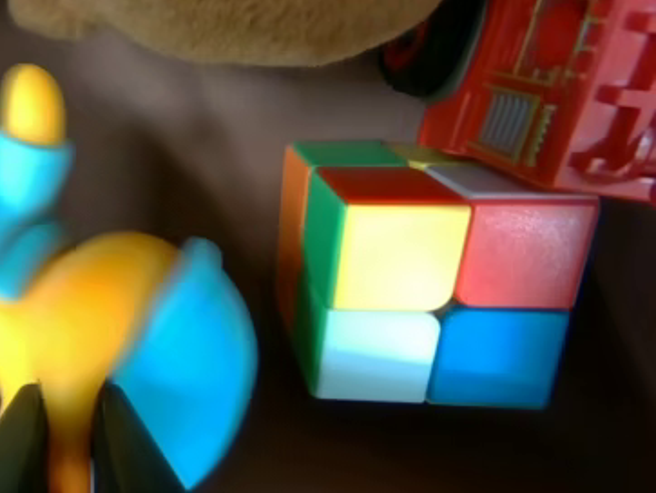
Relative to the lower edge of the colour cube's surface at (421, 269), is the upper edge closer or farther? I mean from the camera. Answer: closer
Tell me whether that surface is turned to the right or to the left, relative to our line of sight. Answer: right
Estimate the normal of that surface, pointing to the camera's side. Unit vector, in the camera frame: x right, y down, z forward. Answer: x=0.24, y=0.41, z=-0.88
